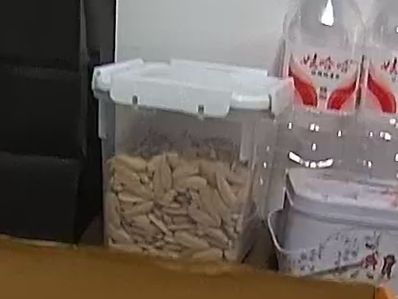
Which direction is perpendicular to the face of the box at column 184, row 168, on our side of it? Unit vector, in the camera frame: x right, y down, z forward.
x=-0.24, y=0.24, z=-0.94
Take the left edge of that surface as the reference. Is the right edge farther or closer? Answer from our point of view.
Closer.
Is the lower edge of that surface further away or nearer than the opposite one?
Further away.
